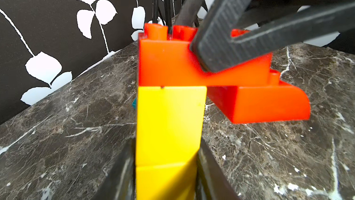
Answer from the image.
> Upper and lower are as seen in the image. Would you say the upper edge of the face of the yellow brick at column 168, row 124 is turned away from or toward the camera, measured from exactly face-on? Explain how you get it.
Normal (right, down, forward): (0.20, 0.41, -0.89)
Result: toward
